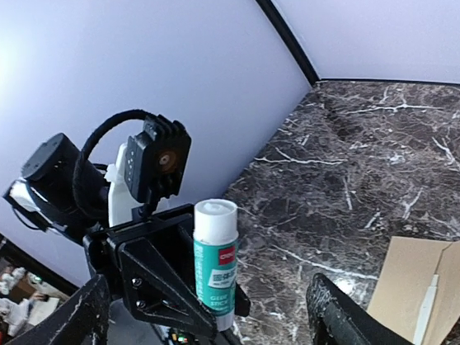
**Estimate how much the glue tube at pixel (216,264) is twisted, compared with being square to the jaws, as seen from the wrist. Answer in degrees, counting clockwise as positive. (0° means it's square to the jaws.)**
-3

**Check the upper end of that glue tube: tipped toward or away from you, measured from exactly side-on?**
toward

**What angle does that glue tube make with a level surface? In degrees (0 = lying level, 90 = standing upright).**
52 degrees

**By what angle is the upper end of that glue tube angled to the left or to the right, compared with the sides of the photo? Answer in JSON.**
{"direction": "left", "degrees": 4}

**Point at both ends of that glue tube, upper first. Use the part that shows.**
(212,199) and (220,330)

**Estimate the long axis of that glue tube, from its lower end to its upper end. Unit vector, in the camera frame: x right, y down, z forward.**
[-0.05, -0.95, -0.30]

